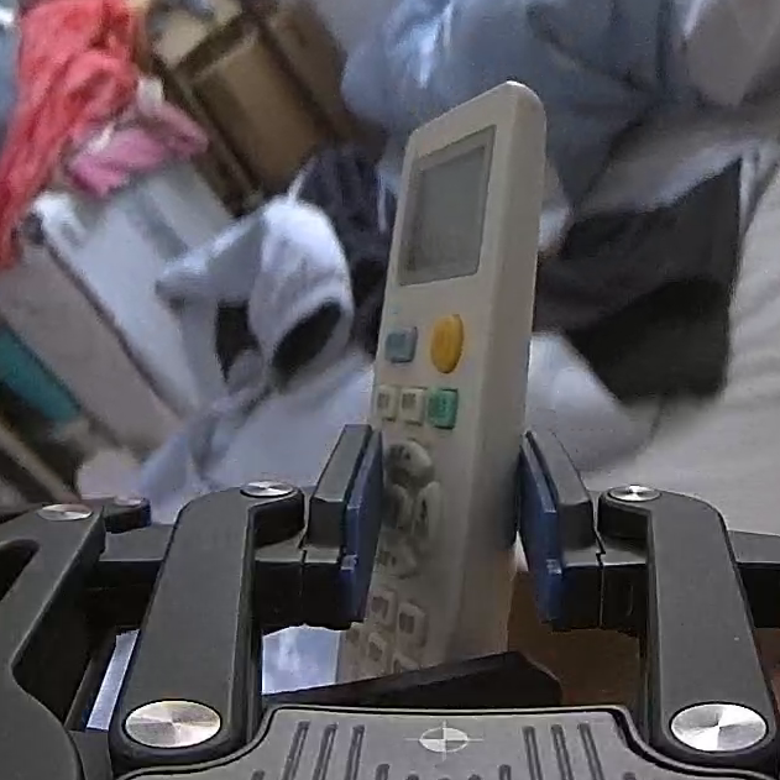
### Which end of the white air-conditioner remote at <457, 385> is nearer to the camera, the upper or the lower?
The lower end

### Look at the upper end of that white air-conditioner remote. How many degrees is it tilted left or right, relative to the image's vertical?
5° right

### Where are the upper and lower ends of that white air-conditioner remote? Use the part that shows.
<480, 80> and <432, 689>

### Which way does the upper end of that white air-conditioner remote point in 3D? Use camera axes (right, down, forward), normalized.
(0.09, -0.99, 0.14)

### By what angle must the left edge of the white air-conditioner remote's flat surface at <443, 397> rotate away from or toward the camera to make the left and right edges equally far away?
Turn it 51° toward the camera

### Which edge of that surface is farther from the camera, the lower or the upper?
The upper edge

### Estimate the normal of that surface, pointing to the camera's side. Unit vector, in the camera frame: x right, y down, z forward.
(-0.80, -0.17, -0.58)

